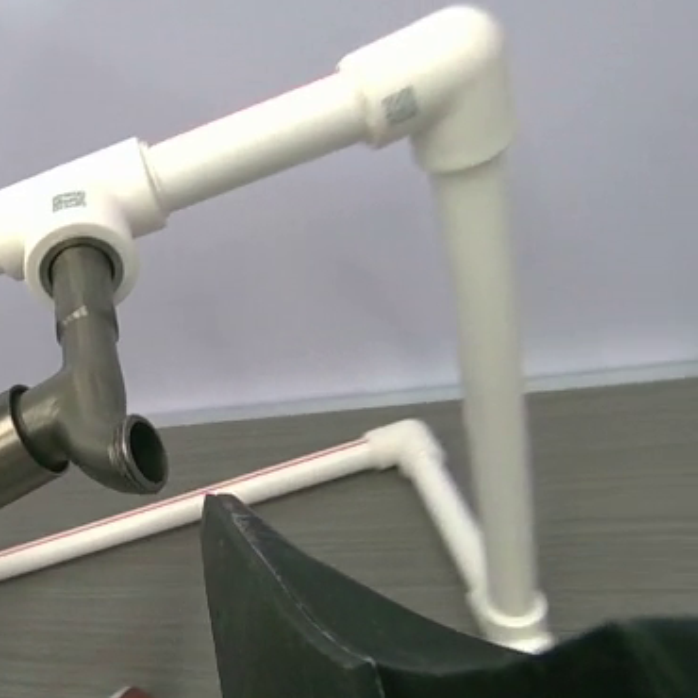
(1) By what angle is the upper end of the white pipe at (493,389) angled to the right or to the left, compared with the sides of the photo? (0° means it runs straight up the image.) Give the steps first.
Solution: Ends: upper (471,163); lower (514,616)
Result: Left by 5°
